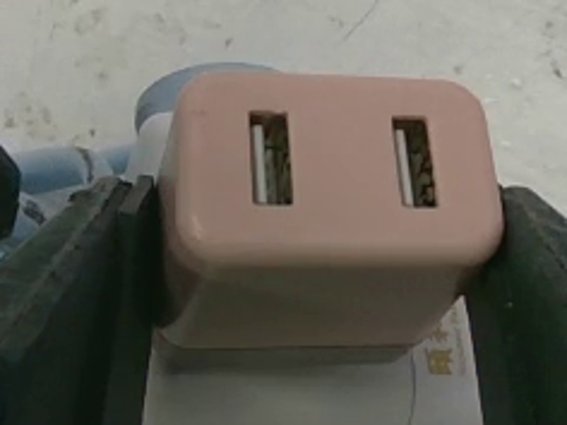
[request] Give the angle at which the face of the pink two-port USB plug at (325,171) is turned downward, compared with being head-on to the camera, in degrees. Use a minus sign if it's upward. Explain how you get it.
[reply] Normal (right, down, forward): [0.14, -0.36, -0.92]
Result: -23
